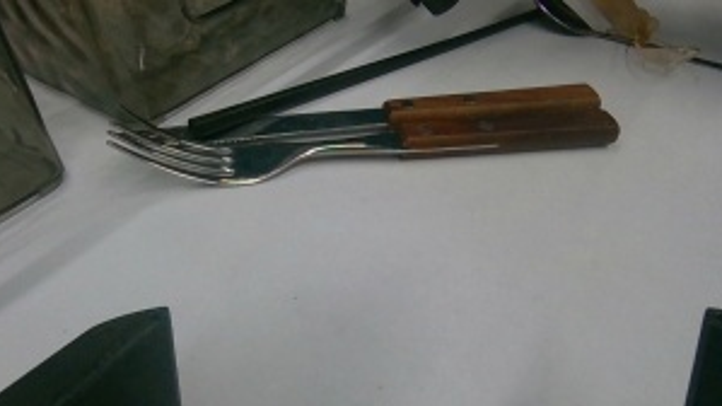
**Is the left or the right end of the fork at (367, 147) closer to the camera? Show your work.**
Ends: right (619, 122); left (113, 173)
Axis, left to right (right, down, forward): x=0.98, y=-0.12, z=0.16
Result: the left end

